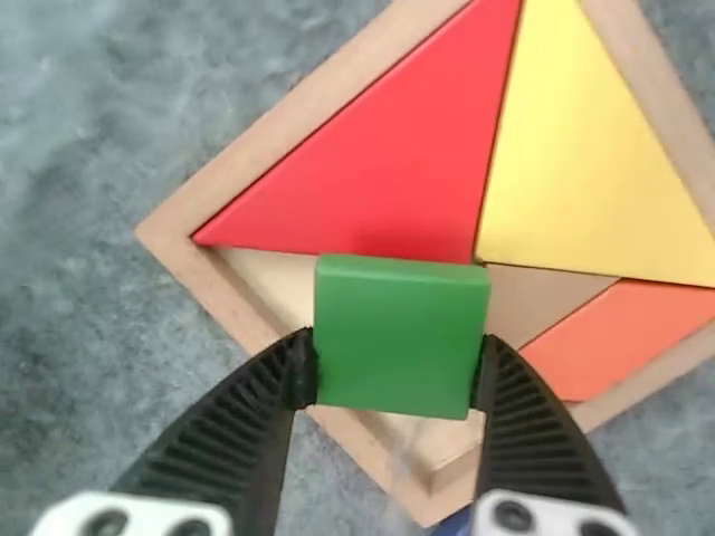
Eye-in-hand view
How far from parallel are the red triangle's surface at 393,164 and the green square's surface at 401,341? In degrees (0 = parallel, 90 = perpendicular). 6 degrees.
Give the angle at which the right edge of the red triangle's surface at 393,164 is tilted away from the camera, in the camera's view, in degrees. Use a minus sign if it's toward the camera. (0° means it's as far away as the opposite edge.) 4
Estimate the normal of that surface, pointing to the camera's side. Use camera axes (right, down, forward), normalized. x=0.00, y=0.31, z=-0.95
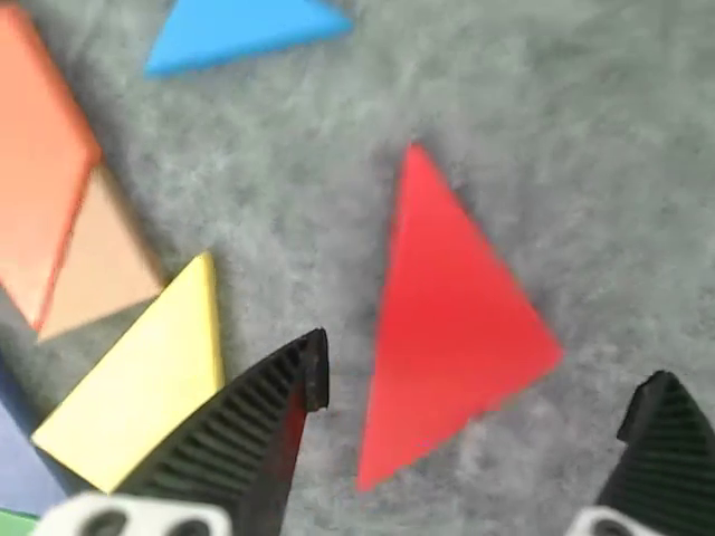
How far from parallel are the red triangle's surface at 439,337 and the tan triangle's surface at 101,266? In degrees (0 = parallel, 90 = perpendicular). 2 degrees.
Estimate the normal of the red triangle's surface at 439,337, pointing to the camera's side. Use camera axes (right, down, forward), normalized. x=0.07, y=0.24, z=-0.97
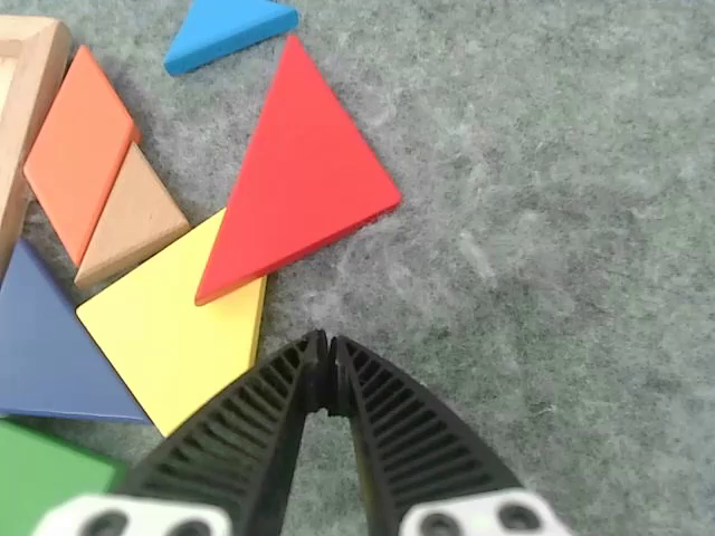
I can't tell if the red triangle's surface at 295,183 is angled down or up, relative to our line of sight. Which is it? Up.
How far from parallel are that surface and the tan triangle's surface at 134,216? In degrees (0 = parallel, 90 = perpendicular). 5 degrees.
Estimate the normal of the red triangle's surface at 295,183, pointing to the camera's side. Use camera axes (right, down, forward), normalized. x=0.13, y=-0.32, z=-0.94
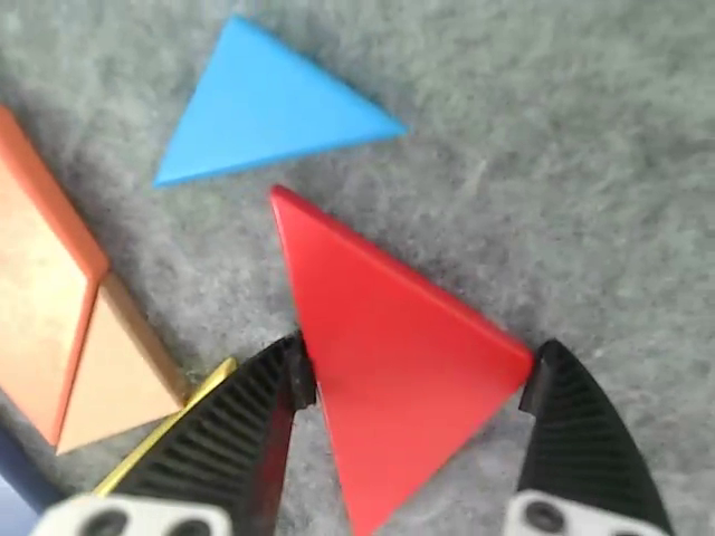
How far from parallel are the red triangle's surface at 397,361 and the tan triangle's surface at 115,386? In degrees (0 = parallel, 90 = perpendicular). 4 degrees.
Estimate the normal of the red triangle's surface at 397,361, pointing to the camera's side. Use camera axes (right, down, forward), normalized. x=-0.04, y=0.43, z=-0.90
